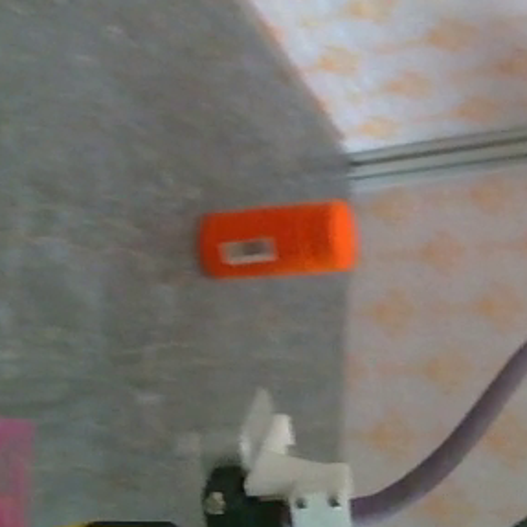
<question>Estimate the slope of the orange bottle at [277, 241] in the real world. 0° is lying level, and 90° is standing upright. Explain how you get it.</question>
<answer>Ends: right [356, 233]; left [198, 248]
Axis, left to right (right, down, forward): (0.91, -0.07, -0.42)
Up: (0.90, -0.08, -0.43)
Result: 89 degrees</answer>
